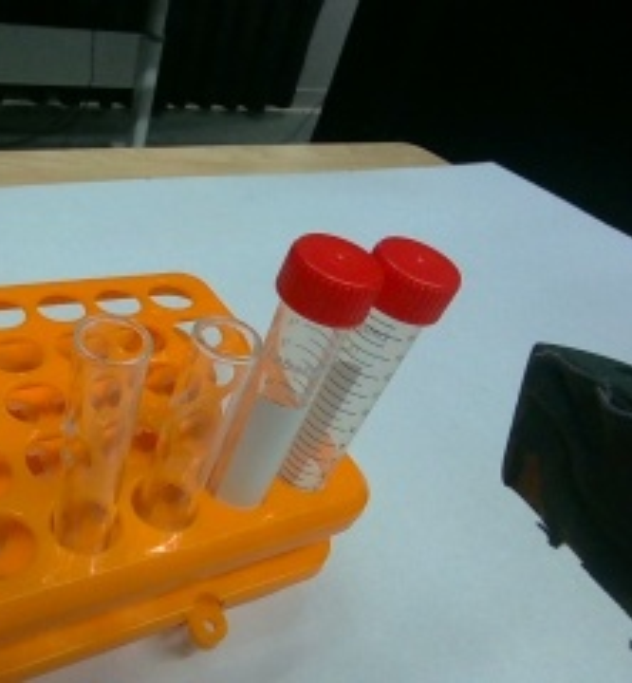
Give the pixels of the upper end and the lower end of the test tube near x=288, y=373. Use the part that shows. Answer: x=345, y=240 and x=231, y=504
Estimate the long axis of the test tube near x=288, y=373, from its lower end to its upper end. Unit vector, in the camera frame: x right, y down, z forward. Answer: x=0.33, y=-0.76, z=-0.56
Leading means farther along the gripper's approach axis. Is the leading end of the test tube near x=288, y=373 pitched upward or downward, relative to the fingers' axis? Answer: Downward.
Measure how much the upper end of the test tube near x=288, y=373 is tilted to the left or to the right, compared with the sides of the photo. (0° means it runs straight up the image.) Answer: 23° to the right.
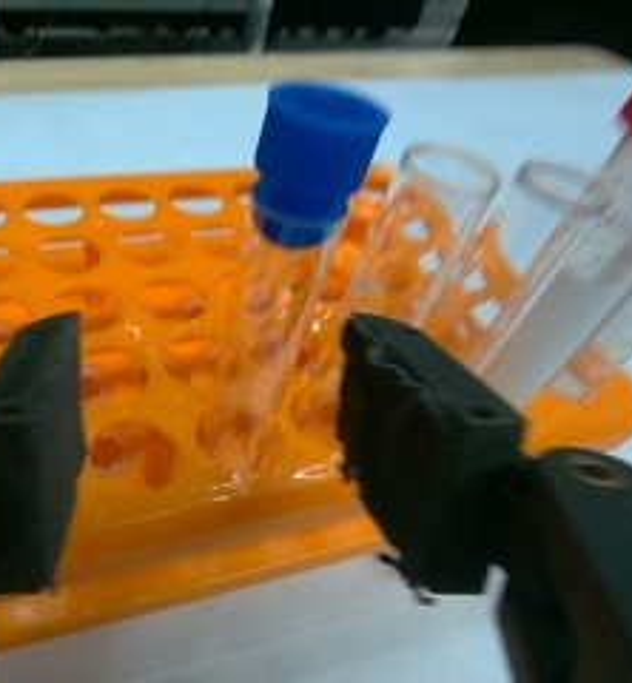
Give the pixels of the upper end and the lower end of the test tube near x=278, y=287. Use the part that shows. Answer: x=336, y=88 and x=224, y=471
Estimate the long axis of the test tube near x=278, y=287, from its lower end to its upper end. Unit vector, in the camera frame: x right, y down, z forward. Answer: x=0.25, y=-0.66, z=-0.70
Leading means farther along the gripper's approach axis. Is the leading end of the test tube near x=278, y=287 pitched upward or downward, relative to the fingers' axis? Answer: Downward.
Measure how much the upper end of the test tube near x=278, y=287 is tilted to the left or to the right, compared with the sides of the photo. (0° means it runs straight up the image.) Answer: 16° to the right.
